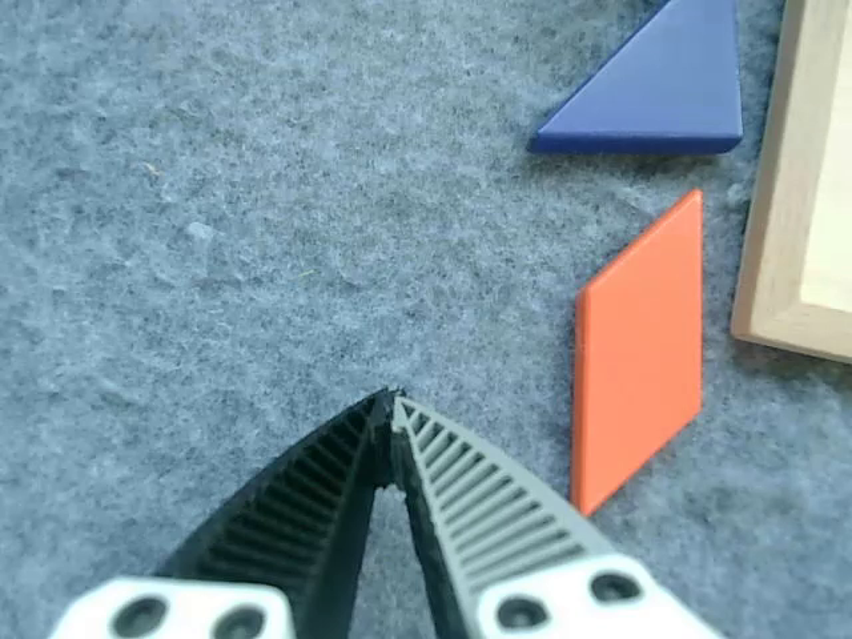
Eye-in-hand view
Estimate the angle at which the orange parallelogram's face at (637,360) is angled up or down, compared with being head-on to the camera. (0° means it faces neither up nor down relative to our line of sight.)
up by 1 degree

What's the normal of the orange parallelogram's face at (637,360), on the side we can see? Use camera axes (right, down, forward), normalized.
(0.03, -0.07, -1.00)

